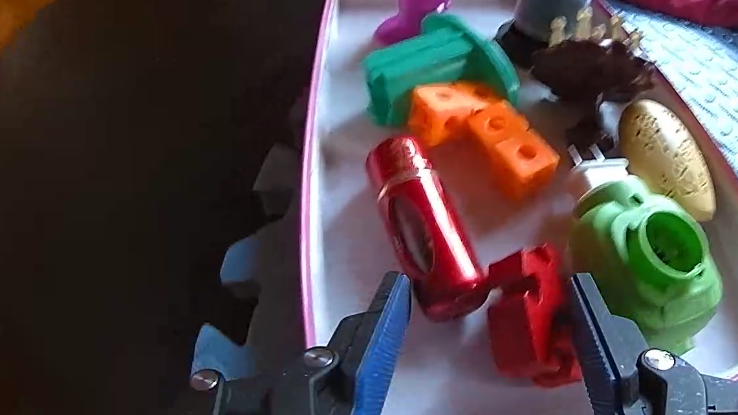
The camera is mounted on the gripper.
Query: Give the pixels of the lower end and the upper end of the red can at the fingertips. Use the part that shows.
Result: [464, 315] and [386, 139]
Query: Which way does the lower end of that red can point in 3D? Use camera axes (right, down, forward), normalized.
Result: [0.30, 0.83, -0.48]
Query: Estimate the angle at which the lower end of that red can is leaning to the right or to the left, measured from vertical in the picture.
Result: 24 degrees to the right
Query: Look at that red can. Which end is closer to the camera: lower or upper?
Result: the lower end
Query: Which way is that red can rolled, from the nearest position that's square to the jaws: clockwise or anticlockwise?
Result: anticlockwise
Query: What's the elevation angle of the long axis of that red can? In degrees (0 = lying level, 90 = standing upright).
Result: 6 degrees
